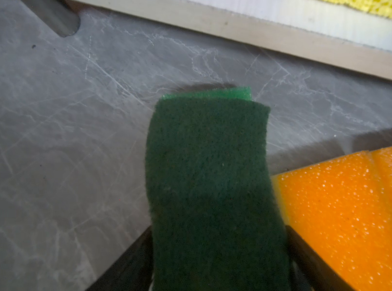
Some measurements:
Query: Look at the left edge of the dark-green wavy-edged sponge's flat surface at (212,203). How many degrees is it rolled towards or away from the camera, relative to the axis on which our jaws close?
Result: 3 degrees towards the camera.
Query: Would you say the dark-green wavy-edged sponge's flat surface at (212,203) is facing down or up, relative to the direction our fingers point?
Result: Up.
